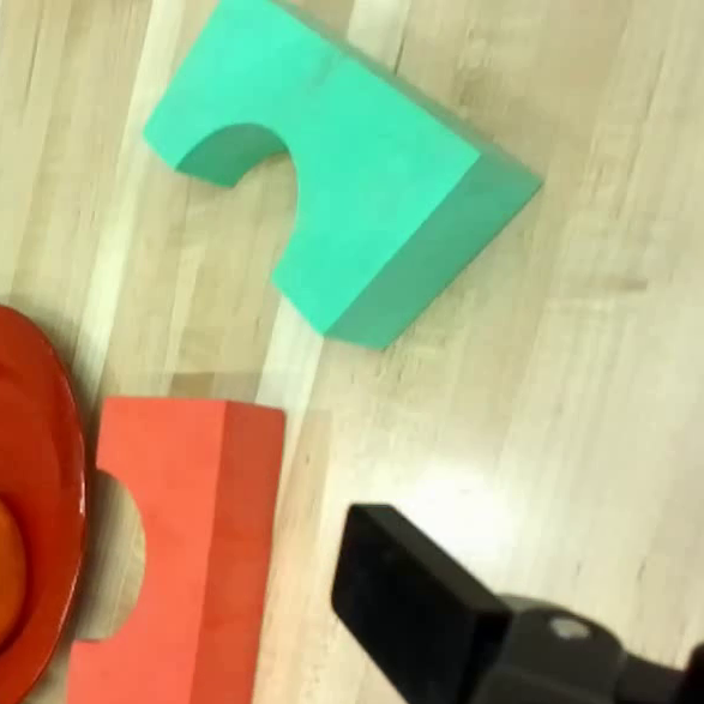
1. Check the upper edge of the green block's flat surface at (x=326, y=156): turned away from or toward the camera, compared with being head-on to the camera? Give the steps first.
Normal (right, down, forward): [-0.58, -0.11, -0.81]
Result: Away.
